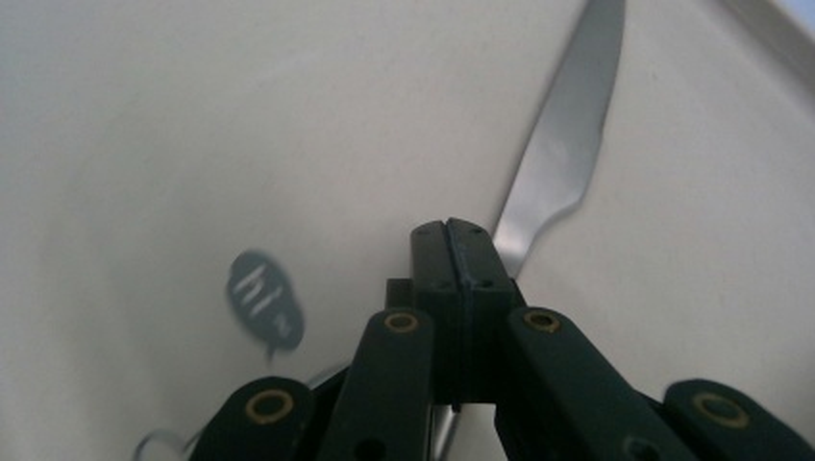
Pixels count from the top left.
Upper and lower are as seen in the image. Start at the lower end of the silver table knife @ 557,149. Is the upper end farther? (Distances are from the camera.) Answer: Yes.
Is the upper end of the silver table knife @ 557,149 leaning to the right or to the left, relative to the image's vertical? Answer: To the right.
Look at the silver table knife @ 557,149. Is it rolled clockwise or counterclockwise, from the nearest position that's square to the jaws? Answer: Clockwise.
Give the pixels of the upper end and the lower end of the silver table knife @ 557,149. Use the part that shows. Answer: 620,0 and 505,273
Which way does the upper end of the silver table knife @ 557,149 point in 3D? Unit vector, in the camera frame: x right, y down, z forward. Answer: [0.43, -0.88, 0.21]
